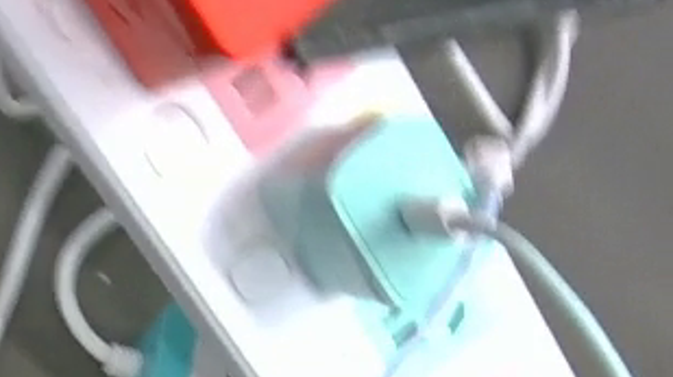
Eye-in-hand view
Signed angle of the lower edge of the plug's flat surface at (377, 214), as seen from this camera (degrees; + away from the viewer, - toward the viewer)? 0
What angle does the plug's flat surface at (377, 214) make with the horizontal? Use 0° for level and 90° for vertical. 33 deg.
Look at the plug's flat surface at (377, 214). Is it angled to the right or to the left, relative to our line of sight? To the right.
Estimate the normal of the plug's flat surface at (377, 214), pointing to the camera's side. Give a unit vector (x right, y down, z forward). [0.44, -0.04, -0.90]
